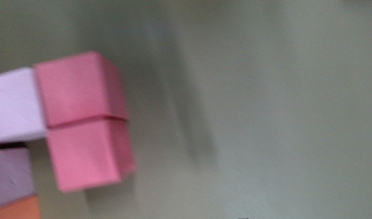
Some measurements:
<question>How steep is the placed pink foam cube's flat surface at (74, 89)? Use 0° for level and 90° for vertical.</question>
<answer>0°</answer>
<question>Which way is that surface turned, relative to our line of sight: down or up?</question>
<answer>up</answer>
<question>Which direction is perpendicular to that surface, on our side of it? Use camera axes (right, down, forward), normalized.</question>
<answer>[-0.05, -0.10, -0.99]</answer>
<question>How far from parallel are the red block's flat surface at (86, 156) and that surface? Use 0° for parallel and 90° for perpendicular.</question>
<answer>1°</answer>
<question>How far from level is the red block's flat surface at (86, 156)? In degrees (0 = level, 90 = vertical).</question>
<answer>1°</answer>
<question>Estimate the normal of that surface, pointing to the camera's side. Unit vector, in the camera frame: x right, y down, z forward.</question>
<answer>[-0.05, -0.11, -0.99]</answer>
